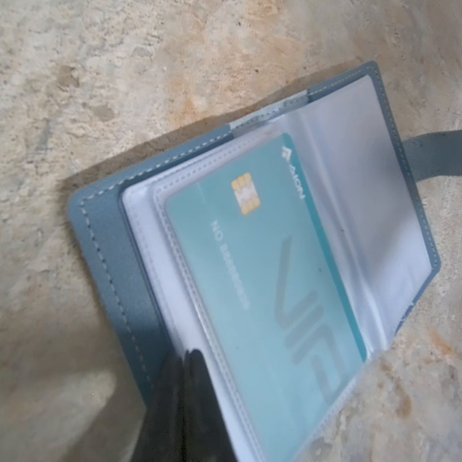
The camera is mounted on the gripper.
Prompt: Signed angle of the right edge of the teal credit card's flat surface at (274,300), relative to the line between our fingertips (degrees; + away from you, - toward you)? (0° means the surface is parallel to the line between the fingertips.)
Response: 28

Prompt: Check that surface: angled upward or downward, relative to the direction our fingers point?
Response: upward

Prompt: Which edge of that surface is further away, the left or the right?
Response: the right edge

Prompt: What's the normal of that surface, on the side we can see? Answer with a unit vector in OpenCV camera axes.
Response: [0.60, 0.03, -0.80]

